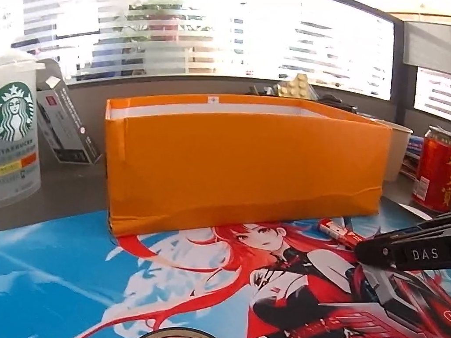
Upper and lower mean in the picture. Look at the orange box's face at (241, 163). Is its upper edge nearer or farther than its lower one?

Nearer.

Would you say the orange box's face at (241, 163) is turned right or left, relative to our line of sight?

Right.

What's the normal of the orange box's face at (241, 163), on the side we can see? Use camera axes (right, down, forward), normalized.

(0.30, 0.27, -0.91)

